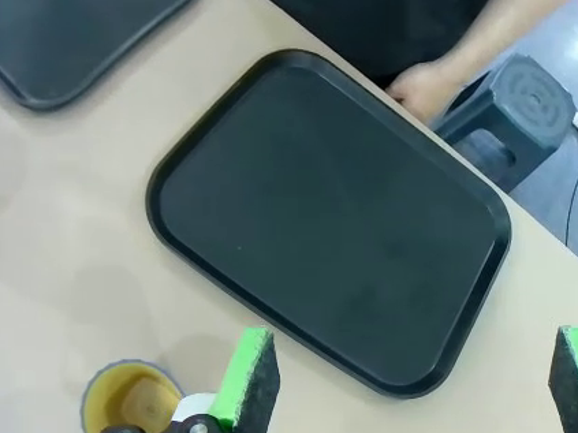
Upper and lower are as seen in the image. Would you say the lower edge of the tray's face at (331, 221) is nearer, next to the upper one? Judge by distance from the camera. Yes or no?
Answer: Yes
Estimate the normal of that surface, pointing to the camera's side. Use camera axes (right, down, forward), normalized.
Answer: (0.19, -0.30, -0.94)
